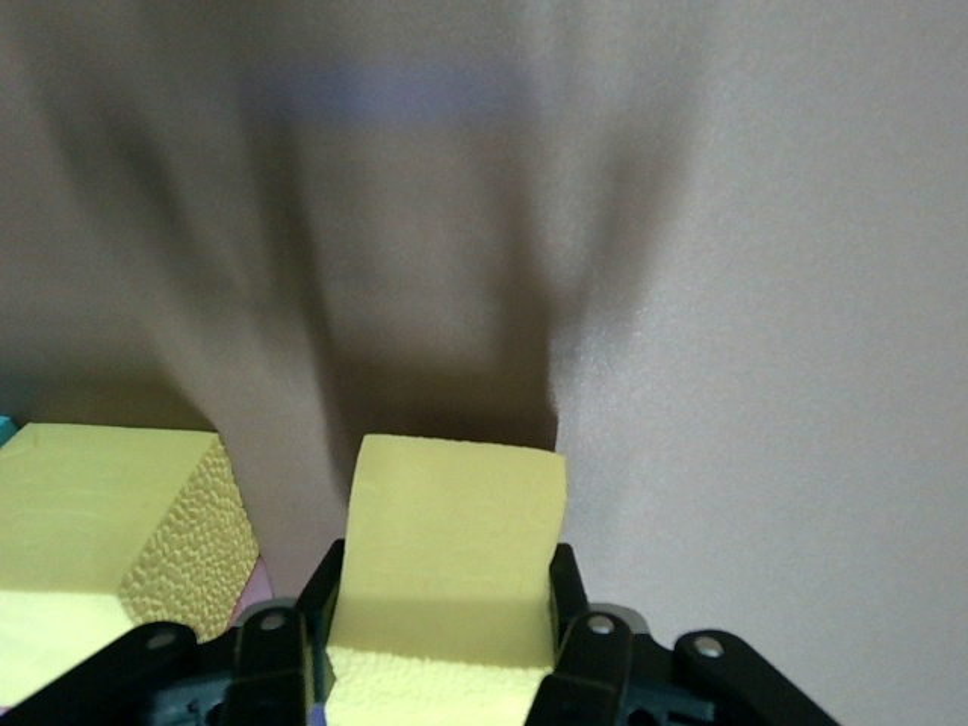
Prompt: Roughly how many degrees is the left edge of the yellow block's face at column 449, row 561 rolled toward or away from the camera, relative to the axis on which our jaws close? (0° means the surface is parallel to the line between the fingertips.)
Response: toward by 3 degrees

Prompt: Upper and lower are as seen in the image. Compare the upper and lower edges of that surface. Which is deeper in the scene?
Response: upper

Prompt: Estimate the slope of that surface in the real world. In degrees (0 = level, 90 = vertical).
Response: 82 degrees

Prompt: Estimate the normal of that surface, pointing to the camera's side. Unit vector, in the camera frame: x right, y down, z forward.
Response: [0.03, -0.75, -0.66]

